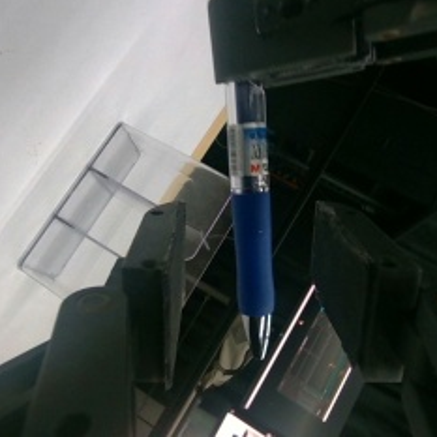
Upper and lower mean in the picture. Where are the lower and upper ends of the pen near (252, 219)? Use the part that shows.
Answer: (259, 359) and (244, 81)
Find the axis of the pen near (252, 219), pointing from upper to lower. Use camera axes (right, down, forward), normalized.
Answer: [0.07, 0.97, 0.23]
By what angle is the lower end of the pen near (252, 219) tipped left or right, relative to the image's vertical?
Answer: 3 degrees right.
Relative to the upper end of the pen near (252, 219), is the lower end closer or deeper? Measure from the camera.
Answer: Deeper.
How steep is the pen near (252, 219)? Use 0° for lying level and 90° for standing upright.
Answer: 29 degrees.
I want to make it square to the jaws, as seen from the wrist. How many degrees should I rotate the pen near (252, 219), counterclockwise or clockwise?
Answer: Turn it 5 degrees clockwise.
